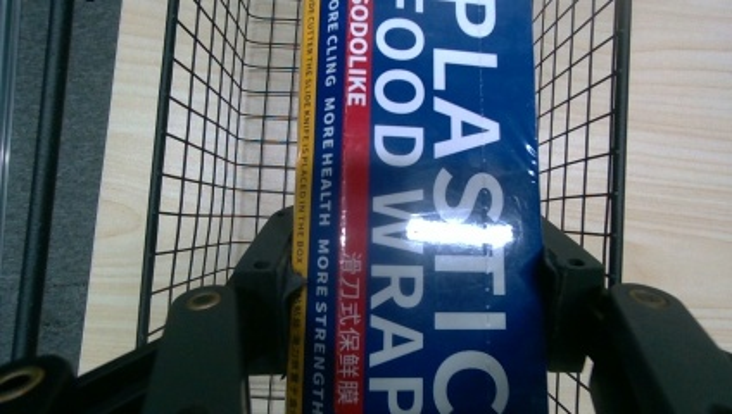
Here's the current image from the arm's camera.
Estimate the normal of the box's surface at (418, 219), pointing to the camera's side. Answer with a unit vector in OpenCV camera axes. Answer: x=0.09, y=-0.14, z=-0.99
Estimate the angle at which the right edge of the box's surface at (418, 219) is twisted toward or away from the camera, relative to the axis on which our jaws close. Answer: 5° away
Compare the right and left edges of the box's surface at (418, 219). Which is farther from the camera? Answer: Right
